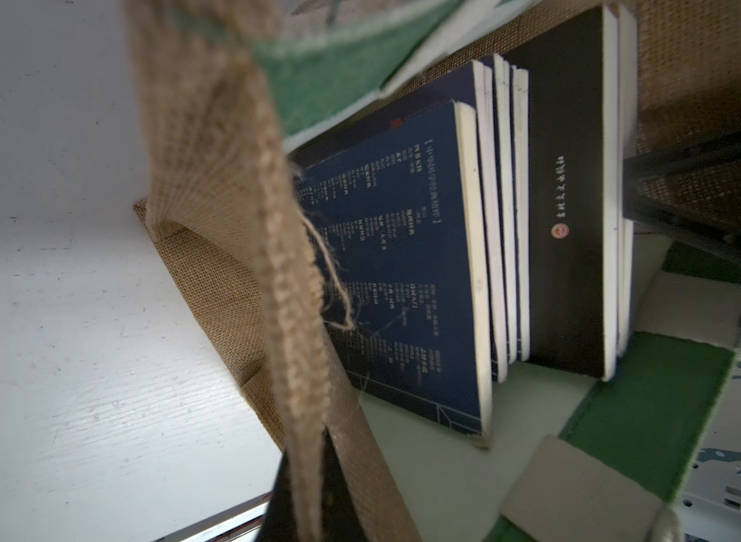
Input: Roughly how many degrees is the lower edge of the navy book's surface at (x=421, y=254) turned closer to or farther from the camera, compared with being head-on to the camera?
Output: farther from the camera by 15°
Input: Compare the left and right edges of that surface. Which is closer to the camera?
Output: the right edge
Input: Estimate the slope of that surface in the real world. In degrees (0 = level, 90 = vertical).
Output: 79°
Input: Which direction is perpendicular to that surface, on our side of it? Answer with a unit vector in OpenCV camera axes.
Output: (-0.59, 0.26, -0.76)
